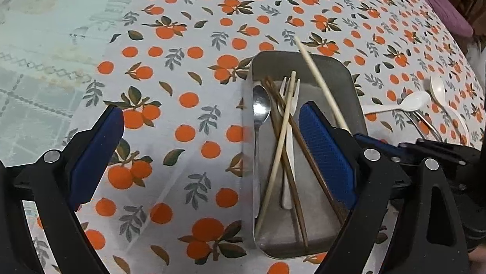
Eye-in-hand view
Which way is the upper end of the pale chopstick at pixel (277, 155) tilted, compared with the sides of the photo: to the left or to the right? Right.
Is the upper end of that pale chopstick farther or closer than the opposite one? Farther.
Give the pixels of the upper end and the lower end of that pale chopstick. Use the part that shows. (293, 70) and (254, 237)
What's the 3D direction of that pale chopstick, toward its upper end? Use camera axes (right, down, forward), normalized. (0.24, -0.93, 0.26)
